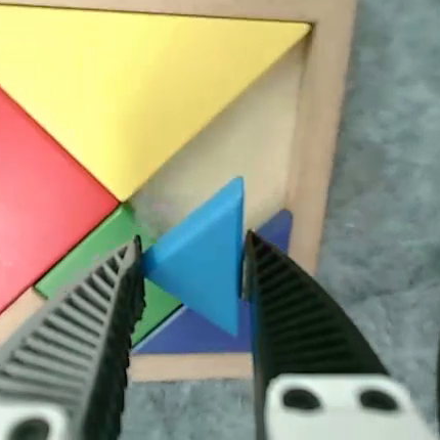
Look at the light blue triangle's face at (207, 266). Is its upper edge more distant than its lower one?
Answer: No
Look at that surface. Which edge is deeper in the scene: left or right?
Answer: The left edge
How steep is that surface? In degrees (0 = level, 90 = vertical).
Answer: 20 deg
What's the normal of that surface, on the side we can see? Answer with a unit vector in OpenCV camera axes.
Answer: [-0.15, 0.46, -0.87]
